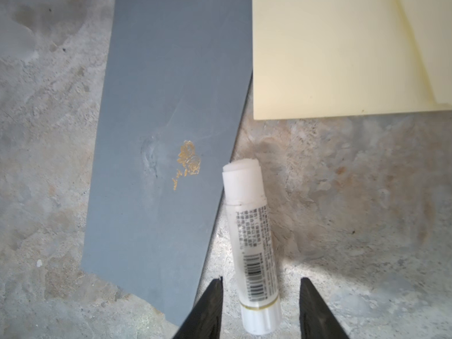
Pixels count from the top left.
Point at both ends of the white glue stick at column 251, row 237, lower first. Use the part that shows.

column 264, row 334 and column 240, row 159

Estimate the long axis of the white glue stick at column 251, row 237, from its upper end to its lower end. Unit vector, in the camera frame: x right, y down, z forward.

[0.15, 0.99, -0.02]

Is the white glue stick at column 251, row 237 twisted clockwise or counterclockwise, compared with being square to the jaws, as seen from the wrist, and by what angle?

CCW by 9 degrees.

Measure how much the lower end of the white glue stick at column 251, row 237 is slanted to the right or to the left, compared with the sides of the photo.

Right by 8 degrees.

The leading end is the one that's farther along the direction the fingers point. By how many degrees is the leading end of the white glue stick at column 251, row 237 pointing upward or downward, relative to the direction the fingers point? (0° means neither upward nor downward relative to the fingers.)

Up by 66 degrees.

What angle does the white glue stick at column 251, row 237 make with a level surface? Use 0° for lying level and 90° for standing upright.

1 degree.

